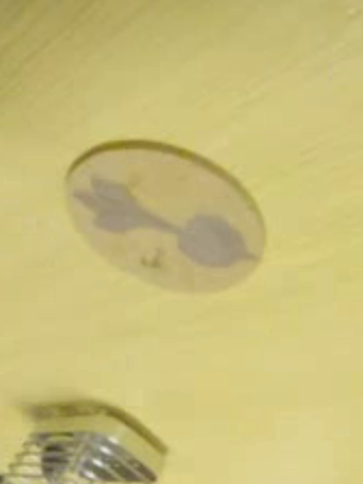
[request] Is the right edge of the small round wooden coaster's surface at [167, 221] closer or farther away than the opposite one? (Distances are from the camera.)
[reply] Closer.
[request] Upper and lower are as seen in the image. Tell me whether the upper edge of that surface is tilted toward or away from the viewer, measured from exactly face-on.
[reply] Toward.
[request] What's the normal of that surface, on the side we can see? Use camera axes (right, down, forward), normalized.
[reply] [-0.30, 0.65, -0.70]
